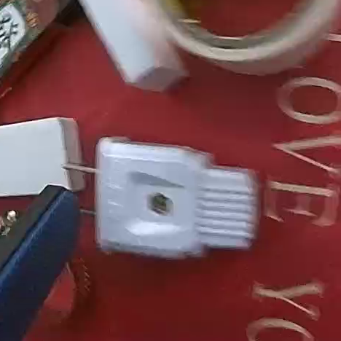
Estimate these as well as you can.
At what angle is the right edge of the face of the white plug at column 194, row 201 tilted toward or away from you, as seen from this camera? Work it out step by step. Normal (right, down, forward): (-0.25, 0.11, -0.96)
Result: 12° toward me
